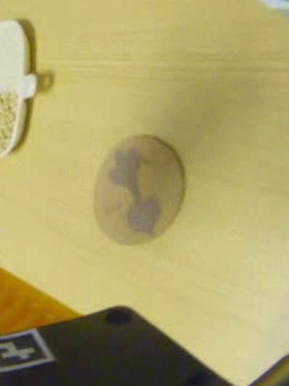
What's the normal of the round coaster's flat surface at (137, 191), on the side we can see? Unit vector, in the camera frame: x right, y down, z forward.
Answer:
[-0.59, 0.01, -0.81]
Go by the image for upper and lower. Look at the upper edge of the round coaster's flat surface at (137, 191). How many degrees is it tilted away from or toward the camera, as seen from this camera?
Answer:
0 deg
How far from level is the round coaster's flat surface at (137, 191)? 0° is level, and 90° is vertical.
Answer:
0 deg
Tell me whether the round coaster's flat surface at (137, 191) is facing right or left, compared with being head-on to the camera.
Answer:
Left
